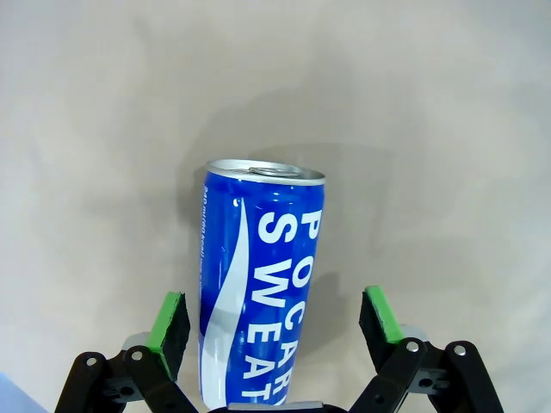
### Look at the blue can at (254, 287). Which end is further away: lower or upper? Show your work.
Ends: upper (261, 161); lower (249, 412)
Axis, lower to upper (right, down, forward): (0.07, -0.97, -0.24)
Result: lower

